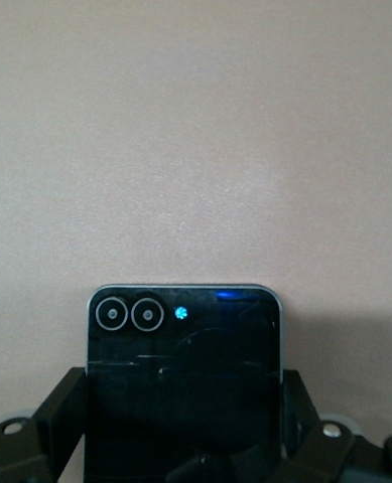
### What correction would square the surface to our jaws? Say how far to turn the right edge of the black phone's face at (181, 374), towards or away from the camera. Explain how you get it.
Normal (right, down, forward): [-0.10, -0.11, -0.99]
Line between the fingertips: [1.00, -0.01, -0.04]
Result: turn it away from the camera by 3°

